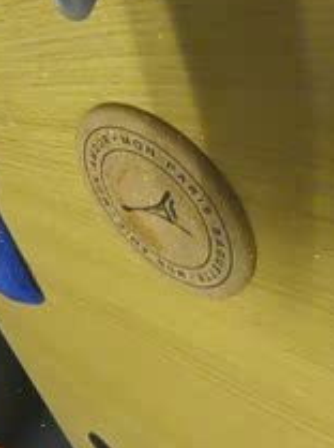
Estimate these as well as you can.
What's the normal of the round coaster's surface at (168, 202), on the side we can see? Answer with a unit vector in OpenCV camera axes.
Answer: [-0.67, 0.60, -0.44]
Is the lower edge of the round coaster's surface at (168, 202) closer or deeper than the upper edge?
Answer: Deeper
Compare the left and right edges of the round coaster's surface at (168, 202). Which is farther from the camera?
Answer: Left
